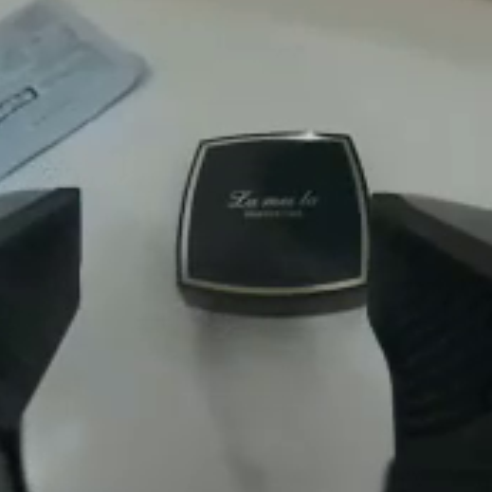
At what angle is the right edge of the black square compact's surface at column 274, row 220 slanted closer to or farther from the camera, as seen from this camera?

3 degrees closer to the camera

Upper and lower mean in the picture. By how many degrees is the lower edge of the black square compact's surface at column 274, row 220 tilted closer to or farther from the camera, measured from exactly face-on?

27 degrees closer to the camera

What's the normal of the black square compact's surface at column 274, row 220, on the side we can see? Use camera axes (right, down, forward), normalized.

x=-0.10, y=-0.41, z=-0.91

